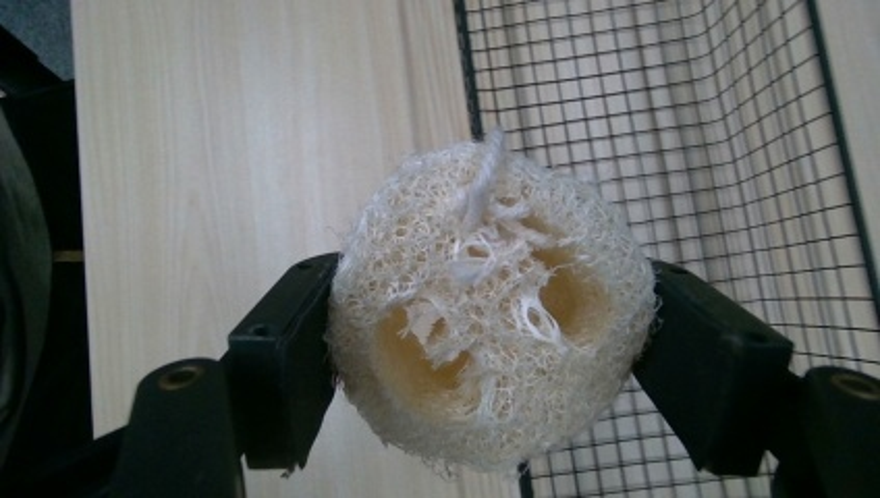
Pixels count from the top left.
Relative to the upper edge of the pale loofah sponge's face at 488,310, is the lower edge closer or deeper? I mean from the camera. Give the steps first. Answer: Normal (right, down, forward): [-0.01, 0.16, -0.99]
Result: Deeper.
